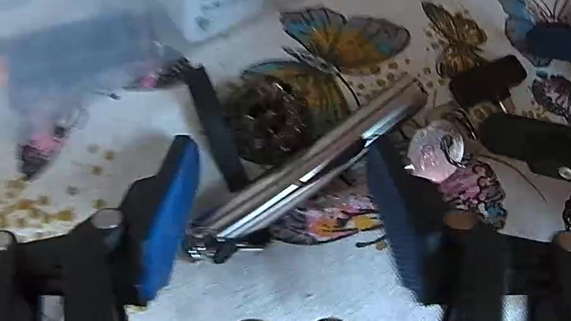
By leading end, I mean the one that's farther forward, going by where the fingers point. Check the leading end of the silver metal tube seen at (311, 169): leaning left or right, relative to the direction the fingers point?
right
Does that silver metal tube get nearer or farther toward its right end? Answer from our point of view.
farther
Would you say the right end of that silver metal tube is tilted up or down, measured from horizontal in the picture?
up
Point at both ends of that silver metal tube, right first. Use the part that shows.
(419, 84) and (197, 245)
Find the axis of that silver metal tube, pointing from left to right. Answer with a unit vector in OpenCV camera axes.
x=0.79, y=-0.55, z=0.28
